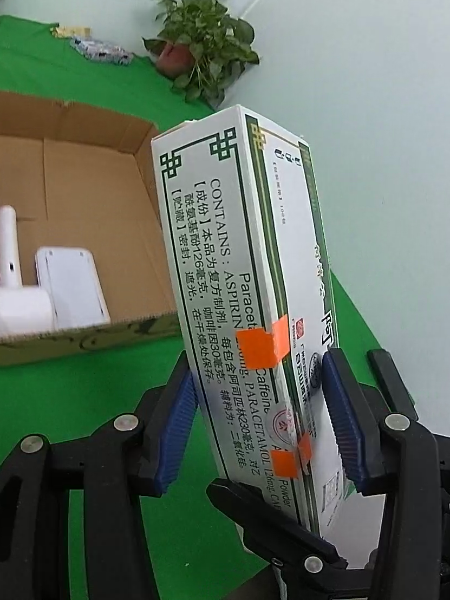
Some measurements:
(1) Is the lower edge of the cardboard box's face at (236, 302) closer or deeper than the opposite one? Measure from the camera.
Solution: deeper
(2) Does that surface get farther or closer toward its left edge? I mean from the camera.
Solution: farther
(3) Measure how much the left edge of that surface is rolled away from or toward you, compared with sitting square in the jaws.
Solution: 26 degrees away
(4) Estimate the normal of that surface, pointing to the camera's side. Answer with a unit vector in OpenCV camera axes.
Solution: (-0.52, 0.22, -0.82)
